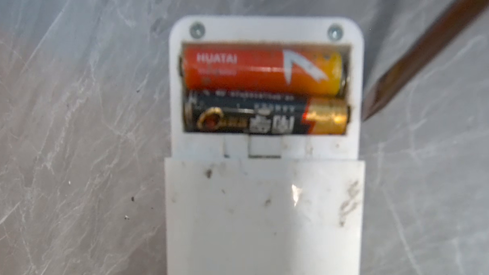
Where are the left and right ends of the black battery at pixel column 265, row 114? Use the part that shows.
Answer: column 183, row 110 and column 348, row 118
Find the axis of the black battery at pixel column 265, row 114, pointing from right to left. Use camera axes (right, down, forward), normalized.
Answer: (-1.00, -0.03, 0.06)
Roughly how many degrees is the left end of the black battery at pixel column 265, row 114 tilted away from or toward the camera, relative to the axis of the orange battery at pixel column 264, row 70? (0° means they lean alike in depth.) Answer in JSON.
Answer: {"direction": "away", "degrees": 1}
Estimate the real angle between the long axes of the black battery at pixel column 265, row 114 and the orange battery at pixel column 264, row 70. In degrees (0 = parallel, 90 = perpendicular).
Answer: 1°
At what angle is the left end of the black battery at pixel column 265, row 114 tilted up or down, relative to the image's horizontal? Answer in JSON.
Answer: {"direction": "up", "degrees": 3}
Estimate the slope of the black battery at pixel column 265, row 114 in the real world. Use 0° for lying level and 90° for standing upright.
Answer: 27°
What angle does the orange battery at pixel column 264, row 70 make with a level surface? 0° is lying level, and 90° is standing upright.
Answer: 28°
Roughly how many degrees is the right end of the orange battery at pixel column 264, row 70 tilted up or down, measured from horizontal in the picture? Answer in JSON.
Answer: {"direction": "down", "degrees": 2}
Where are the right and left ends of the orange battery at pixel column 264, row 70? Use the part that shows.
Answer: column 347, row 72 and column 180, row 67
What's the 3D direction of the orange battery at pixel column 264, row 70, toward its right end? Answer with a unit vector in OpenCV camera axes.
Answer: (1.00, 0.01, -0.05)
